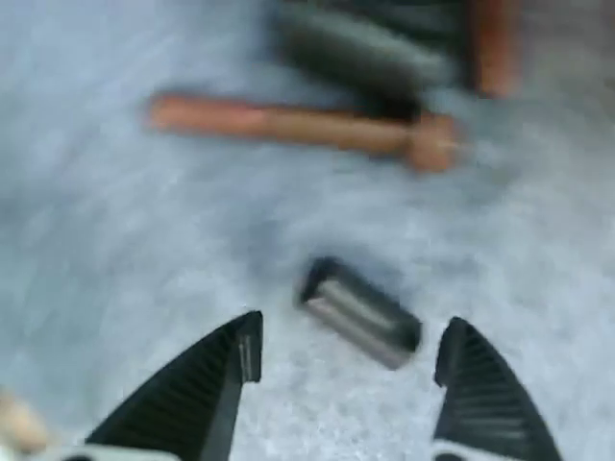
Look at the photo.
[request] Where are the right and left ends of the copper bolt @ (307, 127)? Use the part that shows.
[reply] (459, 147) and (149, 107)
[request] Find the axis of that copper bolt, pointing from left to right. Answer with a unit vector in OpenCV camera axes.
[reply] [0.99, 0.14, -0.08]
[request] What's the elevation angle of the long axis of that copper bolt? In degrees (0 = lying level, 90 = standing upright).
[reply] 6 degrees.
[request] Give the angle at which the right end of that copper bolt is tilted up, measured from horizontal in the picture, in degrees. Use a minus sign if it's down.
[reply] -7
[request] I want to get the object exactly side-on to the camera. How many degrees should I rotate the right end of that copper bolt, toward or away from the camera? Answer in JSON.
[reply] {"turn": "away", "degrees": 7}
